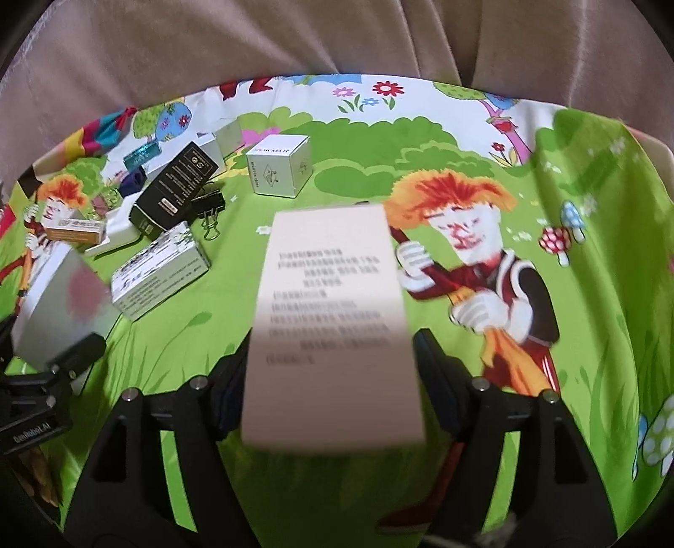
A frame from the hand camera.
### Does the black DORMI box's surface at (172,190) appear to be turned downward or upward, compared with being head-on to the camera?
Up

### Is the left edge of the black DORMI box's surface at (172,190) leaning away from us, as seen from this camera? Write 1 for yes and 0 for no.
0

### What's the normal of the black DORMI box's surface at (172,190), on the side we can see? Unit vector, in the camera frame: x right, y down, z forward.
(0.74, -0.13, -0.66)

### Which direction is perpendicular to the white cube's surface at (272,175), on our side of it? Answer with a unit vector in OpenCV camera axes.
(-0.25, 0.75, -0.62)

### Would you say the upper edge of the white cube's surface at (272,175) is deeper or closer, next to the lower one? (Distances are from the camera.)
Closer

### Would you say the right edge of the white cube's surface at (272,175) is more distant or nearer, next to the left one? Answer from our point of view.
Nearer

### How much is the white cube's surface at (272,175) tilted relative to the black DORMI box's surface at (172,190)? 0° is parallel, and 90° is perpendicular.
83°

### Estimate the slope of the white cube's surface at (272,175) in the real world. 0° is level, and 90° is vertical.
87°

